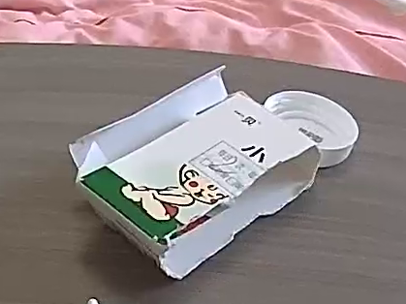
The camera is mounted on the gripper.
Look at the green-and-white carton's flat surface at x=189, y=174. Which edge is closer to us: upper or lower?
lower
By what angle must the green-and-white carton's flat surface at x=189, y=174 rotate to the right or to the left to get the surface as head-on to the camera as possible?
turn it 11 degrees left
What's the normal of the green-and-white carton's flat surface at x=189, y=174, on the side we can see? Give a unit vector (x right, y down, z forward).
(0.14, -0.76, -0.63)
